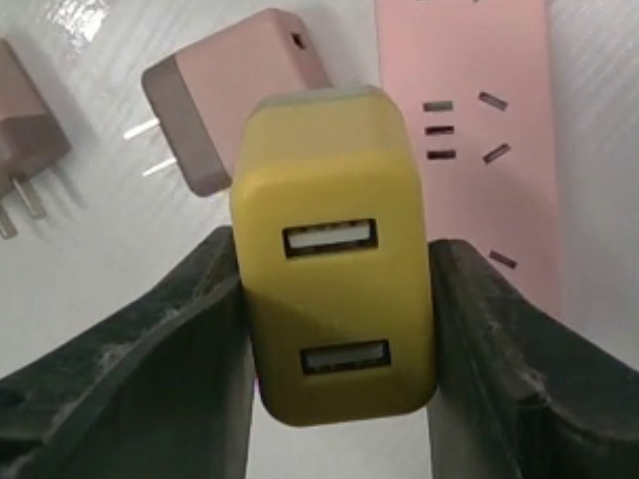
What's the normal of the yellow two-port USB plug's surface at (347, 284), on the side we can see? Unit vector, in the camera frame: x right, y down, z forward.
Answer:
(0.03, 0.34, -0.94)
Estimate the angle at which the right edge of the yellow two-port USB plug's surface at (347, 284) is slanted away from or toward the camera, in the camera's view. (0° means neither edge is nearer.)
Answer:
4° away
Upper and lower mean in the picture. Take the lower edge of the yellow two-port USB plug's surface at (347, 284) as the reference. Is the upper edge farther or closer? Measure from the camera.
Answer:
closer
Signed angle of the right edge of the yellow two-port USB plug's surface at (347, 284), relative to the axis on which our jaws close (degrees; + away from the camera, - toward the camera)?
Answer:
4
